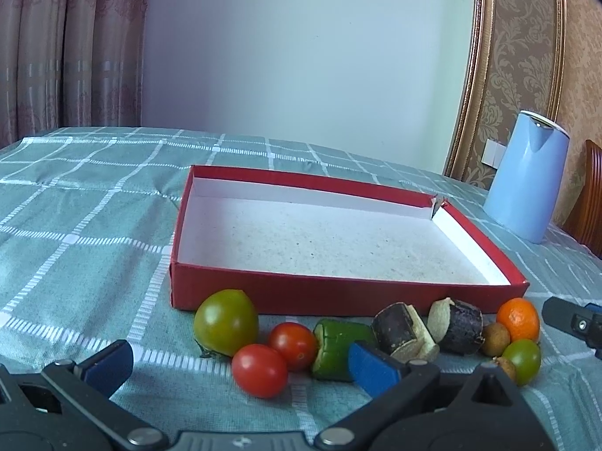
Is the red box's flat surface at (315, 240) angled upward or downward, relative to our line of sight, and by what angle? 61° up
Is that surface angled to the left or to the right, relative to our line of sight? right
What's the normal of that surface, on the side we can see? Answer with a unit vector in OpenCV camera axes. x=0.21, y=-0.87, z=-0.44
